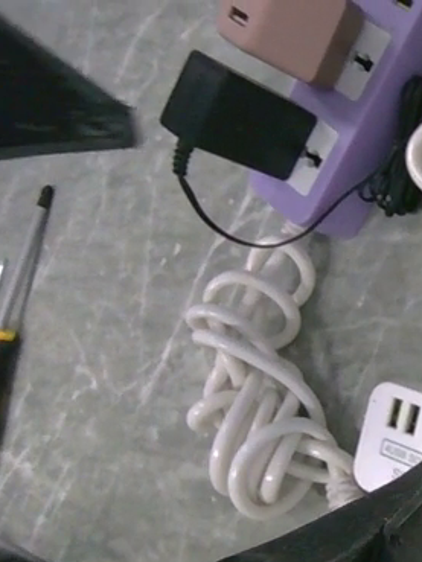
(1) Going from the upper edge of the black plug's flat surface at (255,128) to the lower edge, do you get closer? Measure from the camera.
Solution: no
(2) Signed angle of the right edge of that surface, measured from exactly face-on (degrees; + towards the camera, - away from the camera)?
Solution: -22
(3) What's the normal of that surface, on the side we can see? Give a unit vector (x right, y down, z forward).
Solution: [0.33, 0.40, -0.85]
